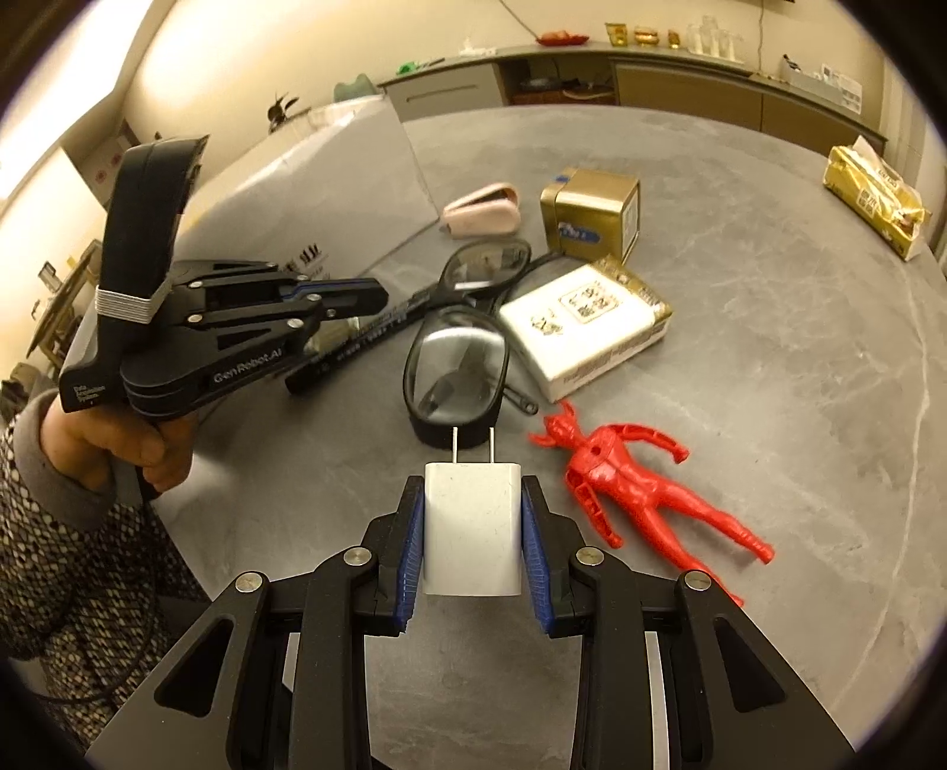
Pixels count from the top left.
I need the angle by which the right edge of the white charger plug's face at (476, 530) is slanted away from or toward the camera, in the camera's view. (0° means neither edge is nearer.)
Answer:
2 degrees toward
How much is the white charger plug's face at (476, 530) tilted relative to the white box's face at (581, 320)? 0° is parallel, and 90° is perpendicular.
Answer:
15 degrees
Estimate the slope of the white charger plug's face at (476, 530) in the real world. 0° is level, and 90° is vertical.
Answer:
15 degrees
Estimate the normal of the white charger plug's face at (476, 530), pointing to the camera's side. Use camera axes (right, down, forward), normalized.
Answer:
[-0.05, -0.40, -0.91]
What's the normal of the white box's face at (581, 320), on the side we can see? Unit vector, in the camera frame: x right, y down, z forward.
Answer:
[-0.26, -0.52, -0.81]
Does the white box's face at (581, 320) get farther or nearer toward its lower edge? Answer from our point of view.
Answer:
Nearer
